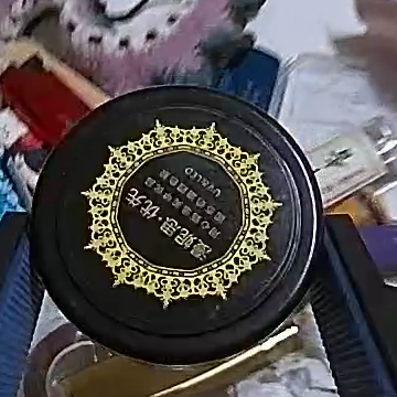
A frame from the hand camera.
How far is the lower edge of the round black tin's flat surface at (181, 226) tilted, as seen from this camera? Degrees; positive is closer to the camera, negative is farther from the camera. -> 16
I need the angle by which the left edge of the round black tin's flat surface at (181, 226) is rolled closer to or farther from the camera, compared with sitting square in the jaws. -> Farther by 1 degree.
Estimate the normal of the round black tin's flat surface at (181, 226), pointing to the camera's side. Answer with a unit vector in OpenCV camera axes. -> x=0.01, y=-0.31, z=-0.95
